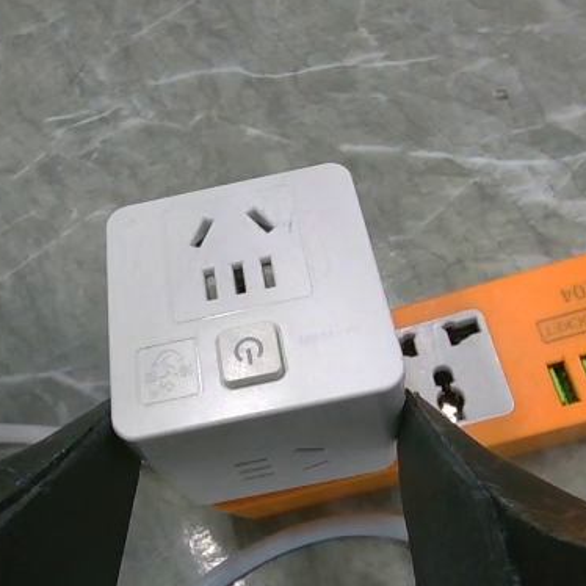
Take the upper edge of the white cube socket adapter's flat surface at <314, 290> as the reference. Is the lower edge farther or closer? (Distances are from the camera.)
Closer.
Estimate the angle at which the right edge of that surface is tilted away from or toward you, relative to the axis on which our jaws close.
Toward by 7 degrees.
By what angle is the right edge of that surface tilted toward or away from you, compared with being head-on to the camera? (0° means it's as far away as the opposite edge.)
Toward by 6 degrees.
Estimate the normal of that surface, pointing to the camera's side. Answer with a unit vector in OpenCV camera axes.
[-0.12, -0.53, -0.84]
